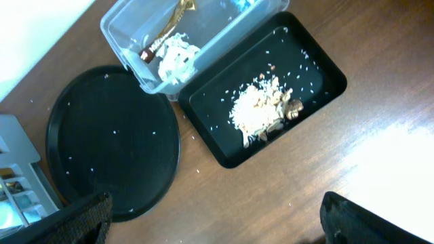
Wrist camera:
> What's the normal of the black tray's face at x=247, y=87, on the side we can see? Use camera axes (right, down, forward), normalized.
(-0.24, -0.02, -0.97)
